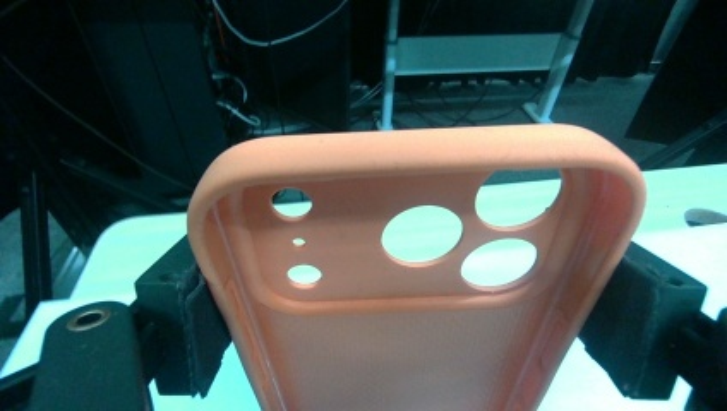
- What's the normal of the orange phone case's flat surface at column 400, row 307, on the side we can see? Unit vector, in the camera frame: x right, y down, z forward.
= [0.01, 0.52, -0.85]
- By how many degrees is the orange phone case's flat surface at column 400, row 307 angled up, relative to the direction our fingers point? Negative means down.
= -14
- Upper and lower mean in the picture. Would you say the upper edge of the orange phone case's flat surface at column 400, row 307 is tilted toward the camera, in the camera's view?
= Yes.
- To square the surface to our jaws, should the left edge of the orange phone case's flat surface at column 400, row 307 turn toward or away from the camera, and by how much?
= Turn it away from the camera by 1°.
